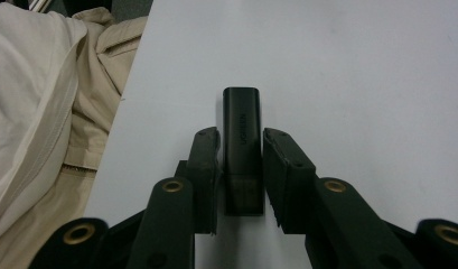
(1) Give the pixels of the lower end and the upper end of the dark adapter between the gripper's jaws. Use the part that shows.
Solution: x=243, y=215 and x=242, y=87
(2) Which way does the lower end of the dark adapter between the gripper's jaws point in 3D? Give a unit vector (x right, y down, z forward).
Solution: (-0.01, 0.90, -0.44)
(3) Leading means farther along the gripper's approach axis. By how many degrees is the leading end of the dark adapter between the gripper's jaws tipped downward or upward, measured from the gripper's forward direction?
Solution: 46 degrees upward
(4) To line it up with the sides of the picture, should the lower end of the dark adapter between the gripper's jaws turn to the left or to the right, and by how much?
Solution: turn it 1 degree to the left
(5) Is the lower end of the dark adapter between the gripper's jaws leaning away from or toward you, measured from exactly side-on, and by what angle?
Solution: 24 degrees toward me
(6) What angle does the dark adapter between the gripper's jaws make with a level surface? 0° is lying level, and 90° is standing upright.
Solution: 2 degrees
